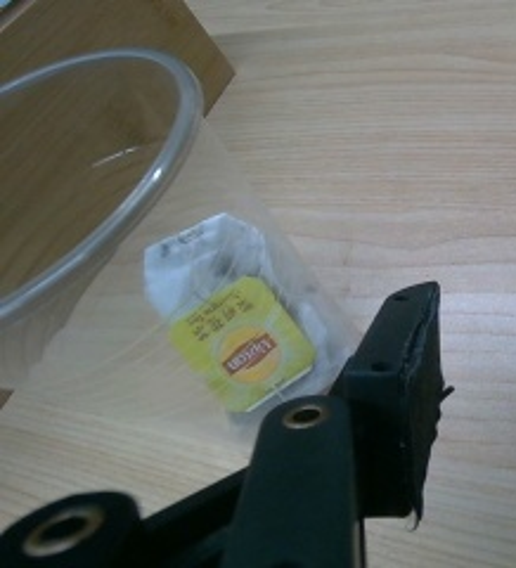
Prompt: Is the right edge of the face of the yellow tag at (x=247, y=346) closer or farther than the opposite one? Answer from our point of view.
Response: Closer.

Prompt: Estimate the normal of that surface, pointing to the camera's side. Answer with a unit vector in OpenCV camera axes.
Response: (-0.15, 0.06, -0.99)

